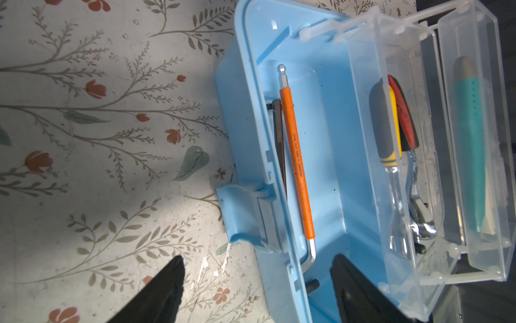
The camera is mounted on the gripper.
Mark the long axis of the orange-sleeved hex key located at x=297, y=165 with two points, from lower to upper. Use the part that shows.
x=316, y=272 and x=280, y=64
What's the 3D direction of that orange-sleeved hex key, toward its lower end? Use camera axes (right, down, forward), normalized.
(0.21, 0.97, 0.15)
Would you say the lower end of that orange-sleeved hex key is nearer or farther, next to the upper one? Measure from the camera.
farther
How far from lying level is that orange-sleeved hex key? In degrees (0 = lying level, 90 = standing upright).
4°
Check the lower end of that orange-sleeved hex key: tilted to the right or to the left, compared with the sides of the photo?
to the right
